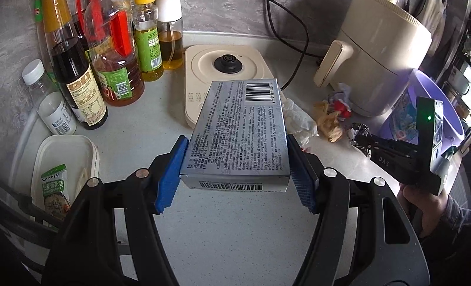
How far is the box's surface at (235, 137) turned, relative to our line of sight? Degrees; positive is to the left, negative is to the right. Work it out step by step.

Normal (right, down, forward): [-0.13, -0.62, -0.77]
Result: 10

